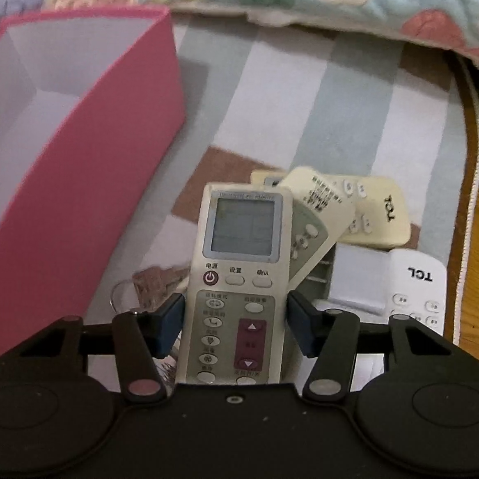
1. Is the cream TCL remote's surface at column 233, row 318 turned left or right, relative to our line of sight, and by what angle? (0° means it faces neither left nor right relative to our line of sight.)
Left by 4°.
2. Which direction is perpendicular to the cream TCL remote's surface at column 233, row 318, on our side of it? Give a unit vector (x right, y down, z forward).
[-0.06, -0.22, -0.97]
